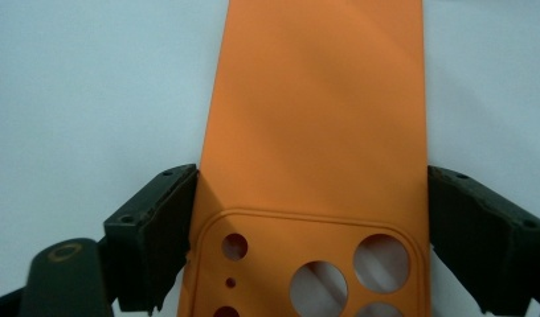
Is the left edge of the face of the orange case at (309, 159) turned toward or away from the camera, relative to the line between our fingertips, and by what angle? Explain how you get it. Normal (right, down, forward): (-0.04, -0.27, -0.96)
Line between the fingertips: (1.00, 0.01, -0.03)
Result: Away by 1 deg.
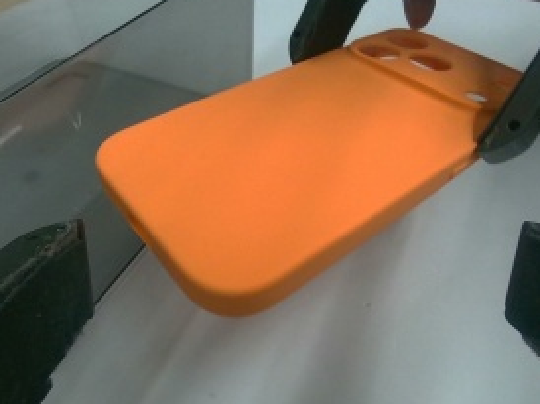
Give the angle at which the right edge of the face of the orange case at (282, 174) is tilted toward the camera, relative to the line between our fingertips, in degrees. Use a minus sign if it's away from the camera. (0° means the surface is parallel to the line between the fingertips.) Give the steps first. Normal (right, down, forward): (0.02, -0.71, -0.71)
Line between the fingertips: (1.00, 0.00, 0.02)
Result: 0
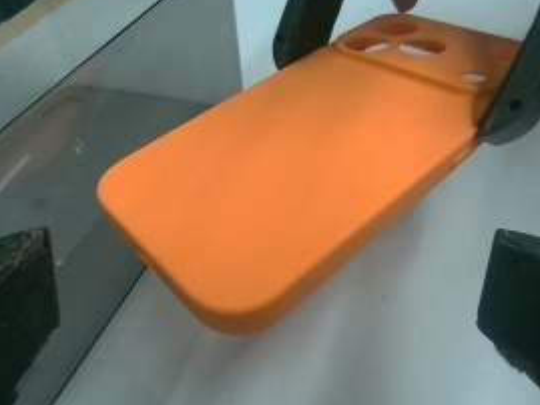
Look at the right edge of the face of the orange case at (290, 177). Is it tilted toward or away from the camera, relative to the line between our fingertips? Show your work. Normal (right, down, forward): (-0.09, -0.69, -0.71)
Line between the fingertips: (1.00, 0.00, 0.09)
Result: Toward.
